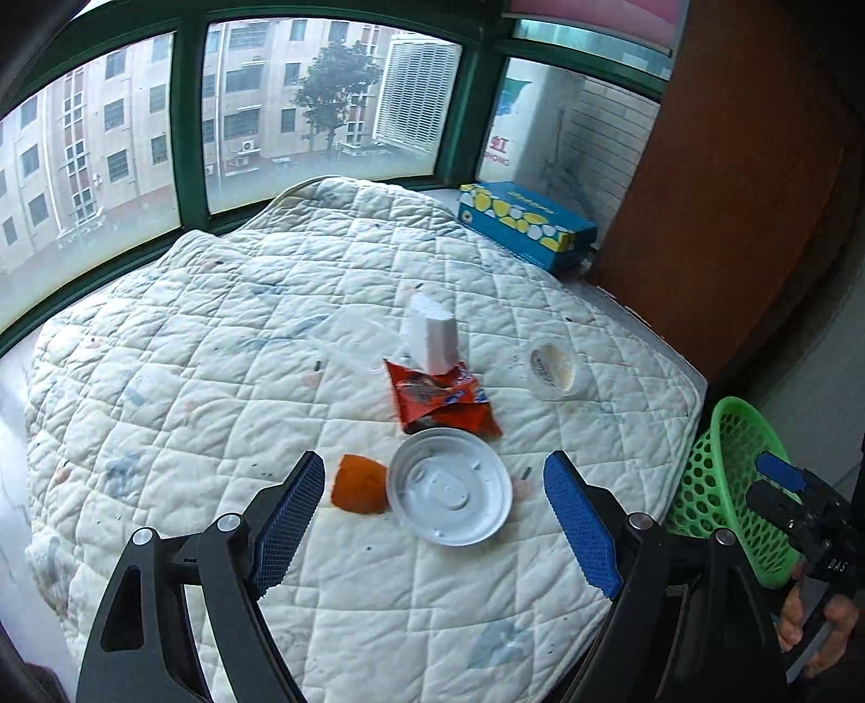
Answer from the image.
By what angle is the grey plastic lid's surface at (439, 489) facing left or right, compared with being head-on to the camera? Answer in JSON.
{"direction": "right", "degrees": 16}
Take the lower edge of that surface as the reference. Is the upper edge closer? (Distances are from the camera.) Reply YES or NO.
NO
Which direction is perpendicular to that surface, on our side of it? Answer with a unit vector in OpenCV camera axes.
[0.24, -0.70, -0.67]
